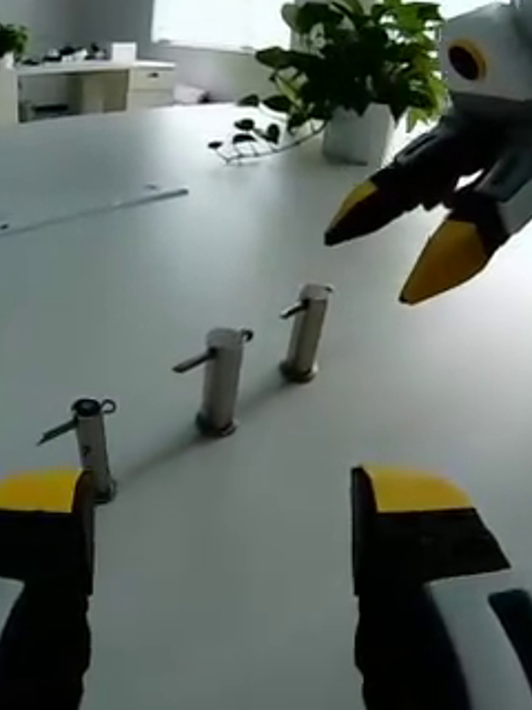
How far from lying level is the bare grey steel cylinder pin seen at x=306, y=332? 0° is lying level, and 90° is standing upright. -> 87 deg
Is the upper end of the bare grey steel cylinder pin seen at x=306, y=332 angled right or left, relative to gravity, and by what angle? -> 1 deg left
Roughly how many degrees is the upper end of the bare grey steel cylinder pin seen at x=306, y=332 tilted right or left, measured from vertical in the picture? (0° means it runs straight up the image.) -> 11 deg right
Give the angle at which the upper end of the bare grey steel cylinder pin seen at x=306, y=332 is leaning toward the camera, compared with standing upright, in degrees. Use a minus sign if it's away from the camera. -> -2
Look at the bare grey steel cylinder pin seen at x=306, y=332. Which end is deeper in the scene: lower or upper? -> Lower
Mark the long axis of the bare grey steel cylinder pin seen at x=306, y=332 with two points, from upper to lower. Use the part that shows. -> x=315, y=283 and x=296, y=382
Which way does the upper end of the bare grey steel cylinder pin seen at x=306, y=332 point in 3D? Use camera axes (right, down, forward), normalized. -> [0.12, -0.81, -0.57]
